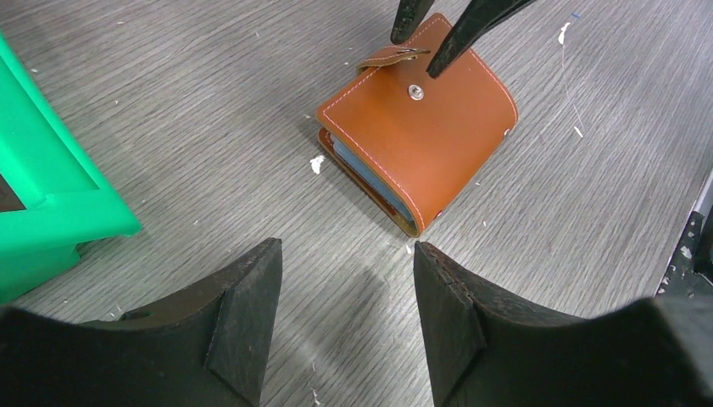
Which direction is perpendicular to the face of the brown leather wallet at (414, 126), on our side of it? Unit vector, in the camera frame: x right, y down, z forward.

x=0.33, y=-0.30, z=-0.90

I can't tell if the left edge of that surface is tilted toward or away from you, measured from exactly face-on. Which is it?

Toward me

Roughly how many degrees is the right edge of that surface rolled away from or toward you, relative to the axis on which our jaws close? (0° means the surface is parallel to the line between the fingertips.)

Away from me by 19°

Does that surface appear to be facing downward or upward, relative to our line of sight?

Upward

